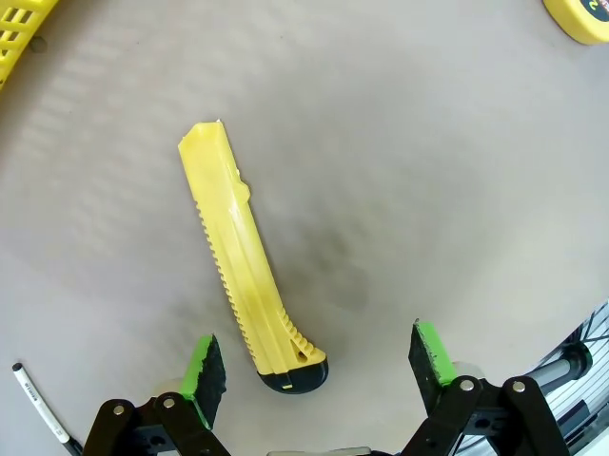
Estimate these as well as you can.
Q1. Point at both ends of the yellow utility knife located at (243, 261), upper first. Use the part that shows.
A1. (196, 124) and (297, 396)

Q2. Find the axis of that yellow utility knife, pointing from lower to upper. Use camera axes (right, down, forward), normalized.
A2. x=-0.29, y=-0.93, z=-0.24

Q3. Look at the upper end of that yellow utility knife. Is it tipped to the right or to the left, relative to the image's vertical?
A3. left

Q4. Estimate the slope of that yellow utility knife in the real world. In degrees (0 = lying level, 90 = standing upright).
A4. 3°

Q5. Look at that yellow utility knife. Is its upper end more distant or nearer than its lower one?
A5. nearer

